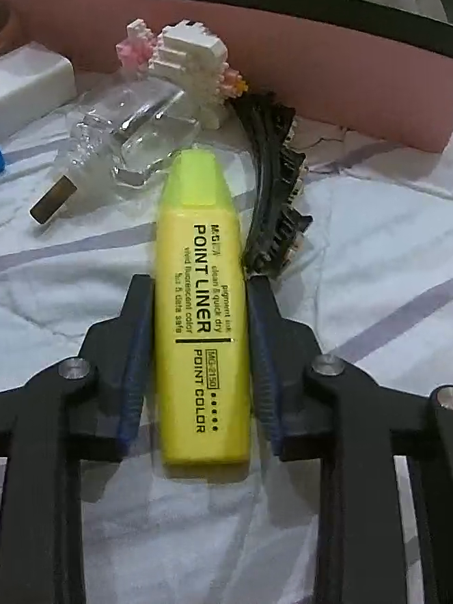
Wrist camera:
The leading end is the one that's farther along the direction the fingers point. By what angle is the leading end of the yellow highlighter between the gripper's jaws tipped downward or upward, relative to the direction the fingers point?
35 deg up
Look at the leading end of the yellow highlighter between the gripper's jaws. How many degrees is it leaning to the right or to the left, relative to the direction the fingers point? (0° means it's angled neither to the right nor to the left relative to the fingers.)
2 deg left
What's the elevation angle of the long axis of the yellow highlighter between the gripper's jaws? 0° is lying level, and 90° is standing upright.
5 deg
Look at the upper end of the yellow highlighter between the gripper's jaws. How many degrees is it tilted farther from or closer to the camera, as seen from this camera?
27 deg farther
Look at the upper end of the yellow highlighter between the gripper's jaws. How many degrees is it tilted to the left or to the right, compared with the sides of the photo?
2 deg left
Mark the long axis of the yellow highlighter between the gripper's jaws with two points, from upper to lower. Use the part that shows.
column 193, row 147 and column 205, row 476
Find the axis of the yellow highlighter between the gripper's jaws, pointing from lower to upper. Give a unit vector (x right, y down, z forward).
x=-0.07, y=-0.91, z=0.40
